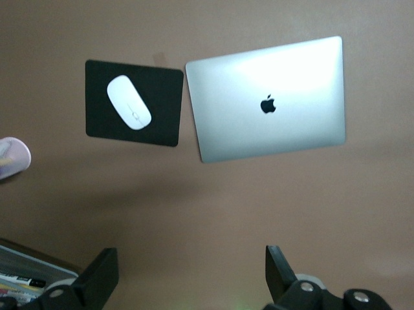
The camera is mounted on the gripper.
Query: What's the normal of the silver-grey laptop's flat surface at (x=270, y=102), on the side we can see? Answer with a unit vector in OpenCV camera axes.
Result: [-0.06, 0.24, -0.97]
